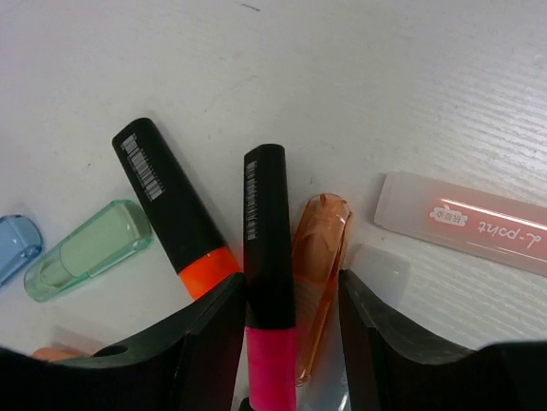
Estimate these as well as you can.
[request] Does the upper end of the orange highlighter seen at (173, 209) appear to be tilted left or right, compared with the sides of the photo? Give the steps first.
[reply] Ends: upper (126, 124); lower (217, 287)
Result: left
